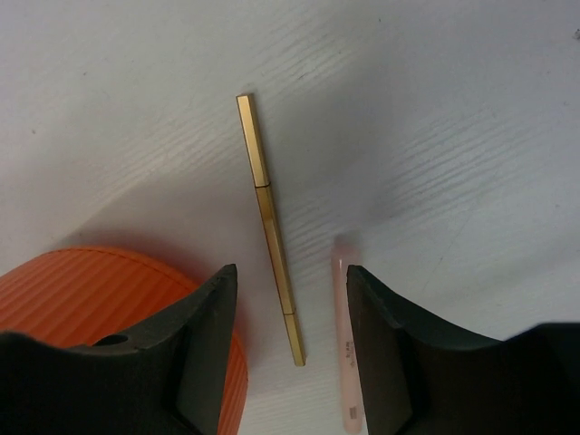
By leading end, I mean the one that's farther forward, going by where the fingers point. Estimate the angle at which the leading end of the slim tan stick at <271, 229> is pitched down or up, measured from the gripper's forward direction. 67 degrees up.
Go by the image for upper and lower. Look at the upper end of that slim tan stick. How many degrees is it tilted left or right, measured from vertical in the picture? 12 degrees left.
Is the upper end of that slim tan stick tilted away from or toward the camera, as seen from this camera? Toward the camera.
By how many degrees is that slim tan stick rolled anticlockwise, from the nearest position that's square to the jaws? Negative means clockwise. 10
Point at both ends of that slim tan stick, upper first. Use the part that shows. <243, 94> and <301, 366>
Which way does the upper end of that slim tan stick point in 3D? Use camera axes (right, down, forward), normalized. x=-0.17, y=-0.90, z=-0.41
